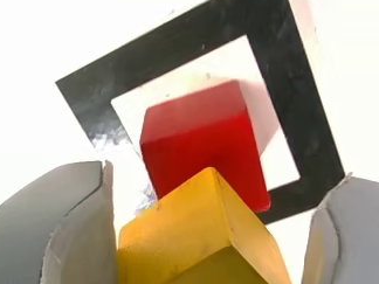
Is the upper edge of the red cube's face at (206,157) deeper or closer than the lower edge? Closer
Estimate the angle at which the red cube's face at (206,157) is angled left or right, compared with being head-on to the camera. Left by 2 deg
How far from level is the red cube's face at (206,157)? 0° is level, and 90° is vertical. 8 deg
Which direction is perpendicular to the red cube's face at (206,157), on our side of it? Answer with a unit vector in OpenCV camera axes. [-0.07, 0.29, -0.96]
